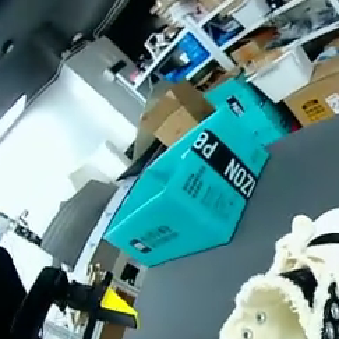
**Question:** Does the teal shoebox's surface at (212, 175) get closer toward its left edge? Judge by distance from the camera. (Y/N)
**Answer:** Y

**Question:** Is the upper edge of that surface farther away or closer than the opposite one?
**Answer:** Farther away.

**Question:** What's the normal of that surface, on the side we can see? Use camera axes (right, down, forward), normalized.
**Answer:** x=0.47, y=-0.34, z=-0.82

